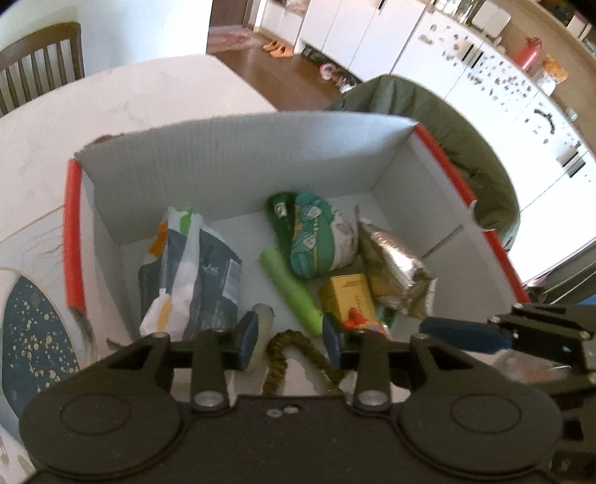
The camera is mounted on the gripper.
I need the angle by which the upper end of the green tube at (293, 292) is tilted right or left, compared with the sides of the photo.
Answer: 34 degrees left
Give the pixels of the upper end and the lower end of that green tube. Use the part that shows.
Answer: (265, 250) and (321, 333)
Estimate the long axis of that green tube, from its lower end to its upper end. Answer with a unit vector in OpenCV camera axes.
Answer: x=-0.56, y=-0.80, z=0.24
